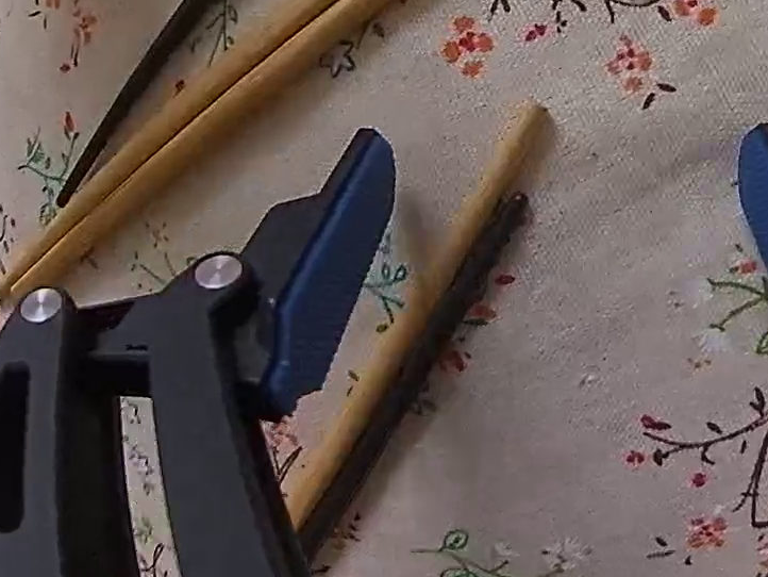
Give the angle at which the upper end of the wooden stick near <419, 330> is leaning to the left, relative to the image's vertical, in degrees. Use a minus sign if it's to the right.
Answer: -31
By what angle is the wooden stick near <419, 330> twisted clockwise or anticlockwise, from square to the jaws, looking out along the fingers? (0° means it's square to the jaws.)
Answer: Clockwise by 31°
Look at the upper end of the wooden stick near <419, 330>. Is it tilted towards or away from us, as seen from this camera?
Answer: Towards
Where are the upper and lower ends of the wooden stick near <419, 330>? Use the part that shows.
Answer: <547, 109> and <290, 542>
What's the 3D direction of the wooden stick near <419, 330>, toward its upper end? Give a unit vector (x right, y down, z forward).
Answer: (0.44, -0.79, -0.43)
